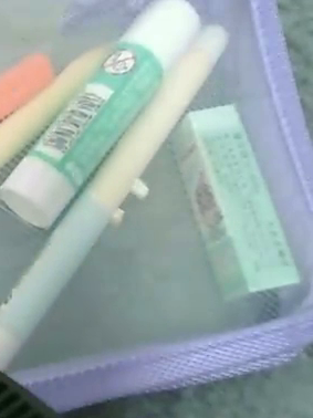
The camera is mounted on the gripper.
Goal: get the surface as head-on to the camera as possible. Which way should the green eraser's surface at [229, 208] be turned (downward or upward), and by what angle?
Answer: turn it downward by 20°
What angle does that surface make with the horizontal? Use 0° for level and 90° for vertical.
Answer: 10°
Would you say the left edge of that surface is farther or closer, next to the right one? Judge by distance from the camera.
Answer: closer
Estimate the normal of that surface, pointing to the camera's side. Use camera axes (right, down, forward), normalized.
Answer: (0.22, -0.32, -0.92)
